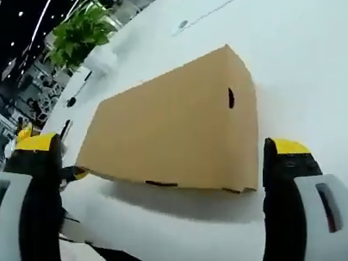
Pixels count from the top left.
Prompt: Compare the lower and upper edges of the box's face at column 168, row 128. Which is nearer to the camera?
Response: Lower.

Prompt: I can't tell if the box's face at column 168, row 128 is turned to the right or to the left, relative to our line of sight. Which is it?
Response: Left.

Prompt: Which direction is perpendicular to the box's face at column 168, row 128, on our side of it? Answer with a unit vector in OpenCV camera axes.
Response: x=-0.64, y=-0.41, z=-0.66

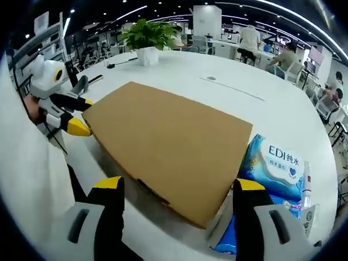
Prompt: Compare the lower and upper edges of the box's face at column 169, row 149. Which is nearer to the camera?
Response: Lower.

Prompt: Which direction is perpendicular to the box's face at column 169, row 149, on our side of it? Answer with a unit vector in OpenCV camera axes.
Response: x=-0.07, y=-0.69, z=-0.72

